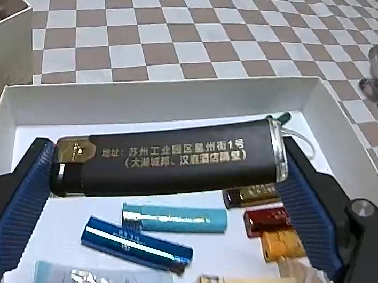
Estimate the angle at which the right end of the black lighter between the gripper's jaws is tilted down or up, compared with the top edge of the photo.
5° up
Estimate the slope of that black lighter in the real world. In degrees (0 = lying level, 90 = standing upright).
15°
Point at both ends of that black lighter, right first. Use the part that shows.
x=285, y=147 and x=49, y=168
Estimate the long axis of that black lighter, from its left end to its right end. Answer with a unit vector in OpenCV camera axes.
[0.99, -0.10, -0.01]
